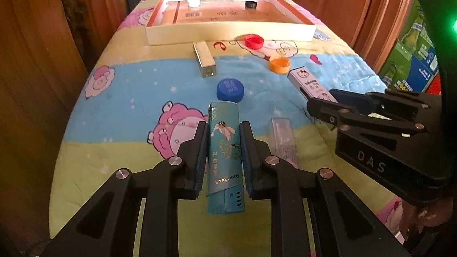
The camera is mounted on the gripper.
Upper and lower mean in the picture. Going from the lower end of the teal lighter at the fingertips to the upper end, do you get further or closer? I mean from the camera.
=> Further
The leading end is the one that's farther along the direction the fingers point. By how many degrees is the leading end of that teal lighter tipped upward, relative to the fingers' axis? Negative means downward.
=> 32
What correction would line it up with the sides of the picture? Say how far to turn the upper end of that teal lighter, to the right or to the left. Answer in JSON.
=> {"turn": "right", "degrees": 1}
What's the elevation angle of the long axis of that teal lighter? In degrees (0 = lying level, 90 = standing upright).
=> 3°
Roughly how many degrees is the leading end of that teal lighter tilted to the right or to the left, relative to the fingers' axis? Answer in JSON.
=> {"direction": "left", "degrees": 1}
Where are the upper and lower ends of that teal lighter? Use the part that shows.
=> (224, 101) and (226, 213)
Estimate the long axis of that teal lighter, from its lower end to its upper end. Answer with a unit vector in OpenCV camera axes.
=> [-0.03, -0.88, 0.47]
